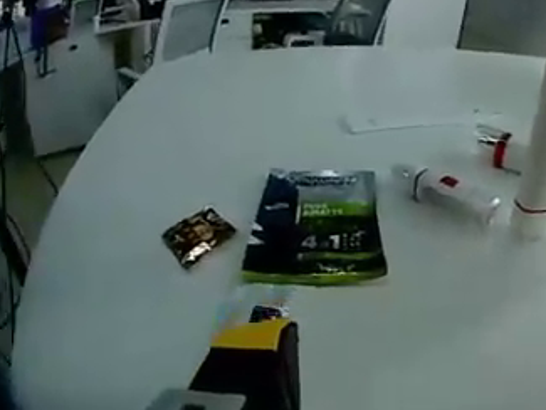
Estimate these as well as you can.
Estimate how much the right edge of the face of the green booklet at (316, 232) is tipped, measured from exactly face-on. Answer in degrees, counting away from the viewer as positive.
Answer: -8
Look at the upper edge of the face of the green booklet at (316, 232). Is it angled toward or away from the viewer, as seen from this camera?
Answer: away
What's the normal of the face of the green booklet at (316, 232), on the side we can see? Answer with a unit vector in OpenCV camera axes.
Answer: [-0.14, -0.81, -0.57]
